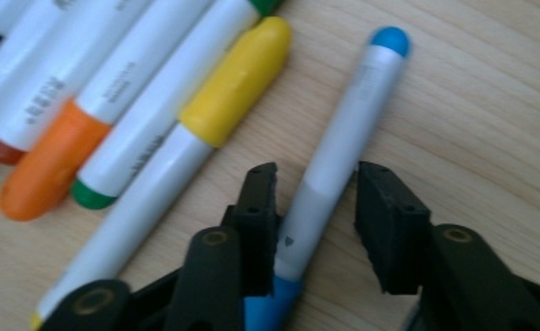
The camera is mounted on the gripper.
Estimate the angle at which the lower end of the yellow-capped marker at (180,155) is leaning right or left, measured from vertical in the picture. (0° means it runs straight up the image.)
left by 38 deg
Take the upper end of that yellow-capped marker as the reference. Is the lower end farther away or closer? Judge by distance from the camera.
farther away
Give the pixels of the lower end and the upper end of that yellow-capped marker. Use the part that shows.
(50,322) and (285,22)
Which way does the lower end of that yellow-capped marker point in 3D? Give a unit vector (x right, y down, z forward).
(-0.62, 0.78, 0.09)
